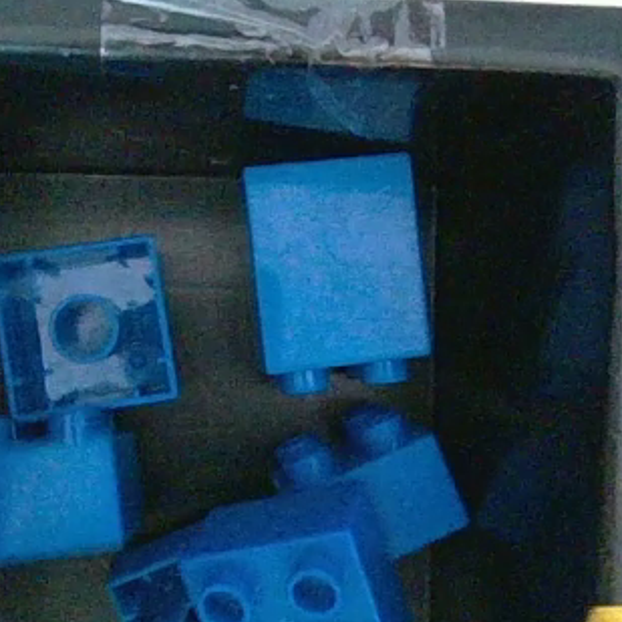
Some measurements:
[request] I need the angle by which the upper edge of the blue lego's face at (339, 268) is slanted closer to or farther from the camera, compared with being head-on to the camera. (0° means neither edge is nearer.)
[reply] Farther by 3°
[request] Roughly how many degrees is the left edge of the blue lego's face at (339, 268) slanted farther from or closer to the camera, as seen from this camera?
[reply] Closer by 7°
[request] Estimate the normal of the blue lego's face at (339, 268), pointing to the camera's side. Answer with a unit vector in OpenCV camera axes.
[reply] (0.08, -0.01, -1.00)
